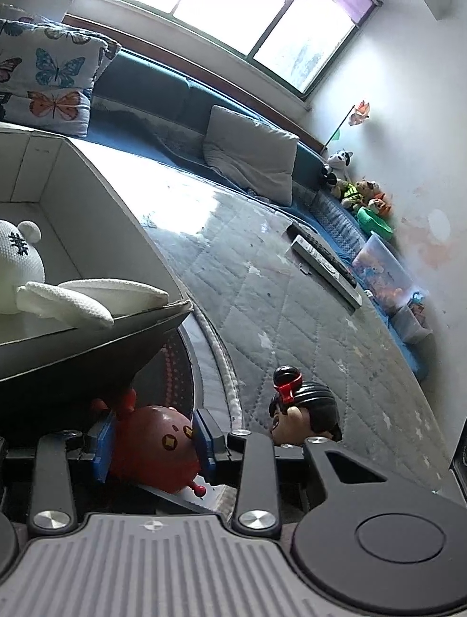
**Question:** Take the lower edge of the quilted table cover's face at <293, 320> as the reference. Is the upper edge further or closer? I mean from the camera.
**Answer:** Further

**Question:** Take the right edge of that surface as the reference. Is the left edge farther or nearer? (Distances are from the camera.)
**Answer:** Nearer

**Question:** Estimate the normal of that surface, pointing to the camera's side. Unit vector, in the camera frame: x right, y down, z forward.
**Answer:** (0.58, -0.63, -0.52)

